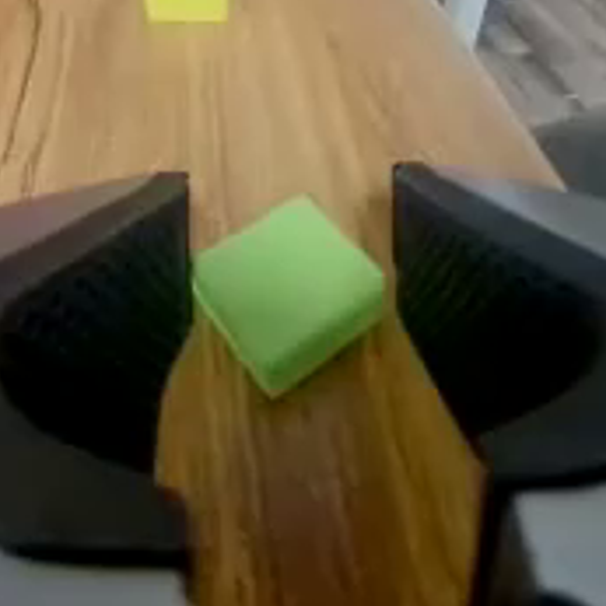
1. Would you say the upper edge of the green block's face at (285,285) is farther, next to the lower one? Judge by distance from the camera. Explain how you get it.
Normal (right, down, forward): x=0.04, y=-0.35, z=-0.94
Result: yep
